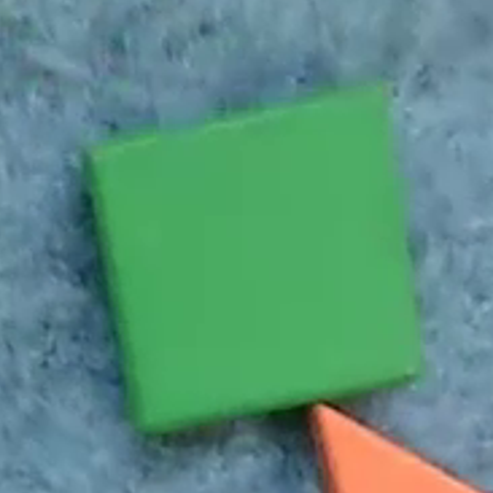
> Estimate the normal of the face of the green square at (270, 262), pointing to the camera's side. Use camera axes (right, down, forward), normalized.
(0.11, 0.00, -0.99)
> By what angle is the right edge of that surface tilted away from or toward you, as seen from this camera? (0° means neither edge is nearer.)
7 degrees away
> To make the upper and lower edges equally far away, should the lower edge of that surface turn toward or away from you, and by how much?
Turn it 1 degree toward me
